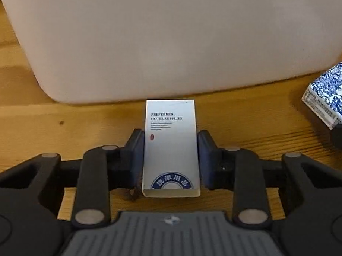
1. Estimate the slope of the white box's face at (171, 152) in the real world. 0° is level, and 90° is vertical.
5 degrees
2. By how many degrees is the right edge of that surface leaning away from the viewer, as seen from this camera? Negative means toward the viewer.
-1
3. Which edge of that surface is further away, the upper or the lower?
the upper edge
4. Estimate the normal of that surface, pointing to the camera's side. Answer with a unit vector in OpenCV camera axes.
[-0.02, -0.58, -0.81]
